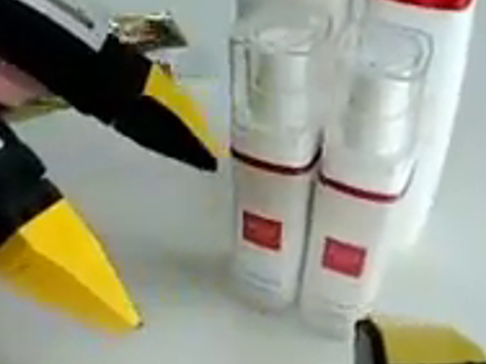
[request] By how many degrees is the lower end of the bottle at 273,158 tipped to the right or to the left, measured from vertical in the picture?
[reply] 4° to the left
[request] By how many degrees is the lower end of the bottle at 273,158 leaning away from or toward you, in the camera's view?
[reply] 38° away from me
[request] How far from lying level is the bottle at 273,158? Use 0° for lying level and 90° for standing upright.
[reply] 84°
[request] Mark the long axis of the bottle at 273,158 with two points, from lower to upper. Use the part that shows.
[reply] 257,307 and 279,8
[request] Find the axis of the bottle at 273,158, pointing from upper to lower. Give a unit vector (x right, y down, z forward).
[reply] [-0.03, 0.79, 0.61]
